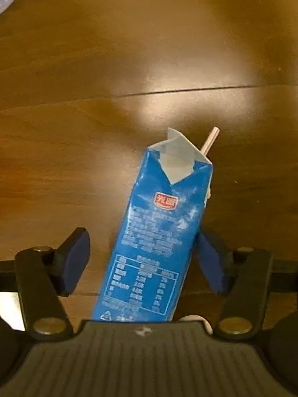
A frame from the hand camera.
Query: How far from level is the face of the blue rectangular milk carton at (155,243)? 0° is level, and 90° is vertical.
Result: 7 deg.
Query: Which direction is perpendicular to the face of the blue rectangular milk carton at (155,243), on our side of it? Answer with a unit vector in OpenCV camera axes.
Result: [-0.02, -0.09, -1.00]
